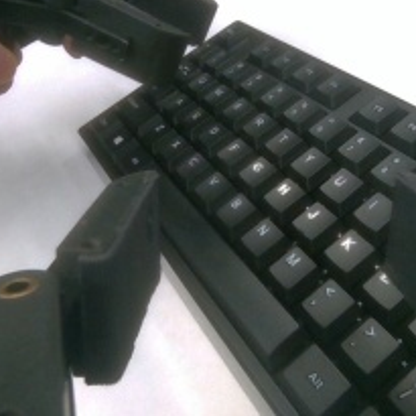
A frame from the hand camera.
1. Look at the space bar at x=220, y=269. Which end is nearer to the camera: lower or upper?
The lower end.
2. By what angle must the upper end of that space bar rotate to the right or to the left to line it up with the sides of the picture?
Turn it to the right by 39°.
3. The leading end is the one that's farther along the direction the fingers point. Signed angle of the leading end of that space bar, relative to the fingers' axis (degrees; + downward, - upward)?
-18
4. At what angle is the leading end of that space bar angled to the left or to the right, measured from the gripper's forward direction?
To the left by 34°.
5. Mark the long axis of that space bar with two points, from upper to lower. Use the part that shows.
x=155, y=188 and x=289, y=355
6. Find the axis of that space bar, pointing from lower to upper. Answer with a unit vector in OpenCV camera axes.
[-0.50, -0.55, 0.67]
